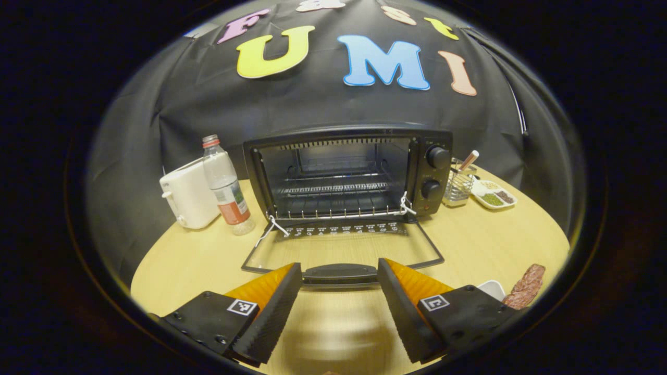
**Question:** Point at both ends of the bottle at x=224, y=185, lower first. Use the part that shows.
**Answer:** x=247, y=232 and x=208, y=136

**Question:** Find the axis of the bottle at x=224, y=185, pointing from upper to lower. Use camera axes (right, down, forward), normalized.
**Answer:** (0.11, 0.90, 0.43)

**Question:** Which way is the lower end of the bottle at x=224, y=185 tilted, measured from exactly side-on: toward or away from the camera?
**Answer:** away

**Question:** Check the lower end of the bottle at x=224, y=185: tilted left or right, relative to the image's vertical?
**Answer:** right

